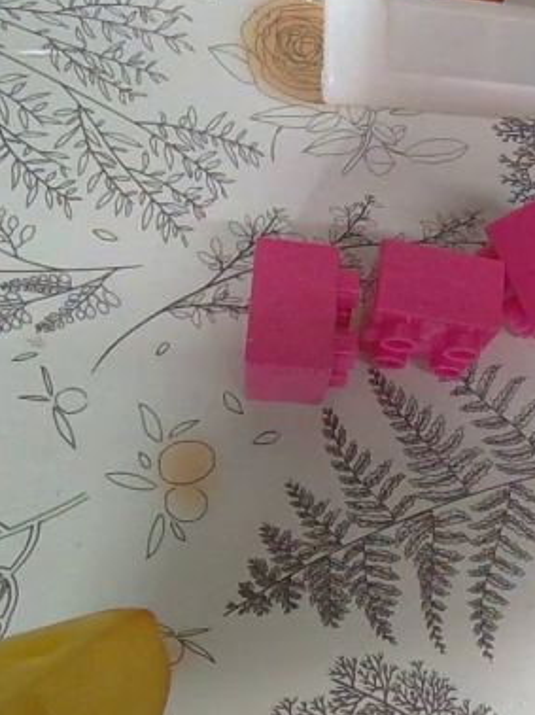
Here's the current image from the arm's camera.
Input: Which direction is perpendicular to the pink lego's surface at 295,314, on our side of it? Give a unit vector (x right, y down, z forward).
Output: [0.00, -0.29, -0.96]
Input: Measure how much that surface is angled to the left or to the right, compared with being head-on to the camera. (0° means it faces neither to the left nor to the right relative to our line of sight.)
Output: 2° to the right.
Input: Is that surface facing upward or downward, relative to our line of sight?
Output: Upward.
